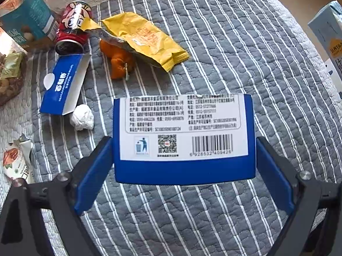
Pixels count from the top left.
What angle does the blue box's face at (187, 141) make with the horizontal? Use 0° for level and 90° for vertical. 9°.
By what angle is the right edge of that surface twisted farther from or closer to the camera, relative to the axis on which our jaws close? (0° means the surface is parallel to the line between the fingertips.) Closer to the camera by 1°.
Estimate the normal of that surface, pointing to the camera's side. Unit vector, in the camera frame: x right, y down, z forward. [-0.08, -0.04, -1.00]
